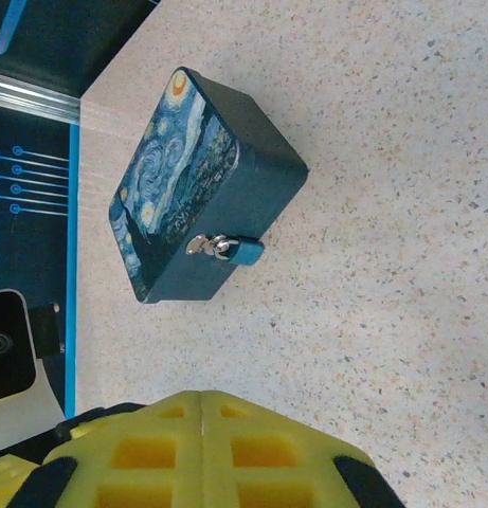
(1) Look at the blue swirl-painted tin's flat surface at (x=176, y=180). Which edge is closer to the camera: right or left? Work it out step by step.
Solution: Normal (right, down, forward): x=-0.73, y=-0.07, z=-0.68
Result: right
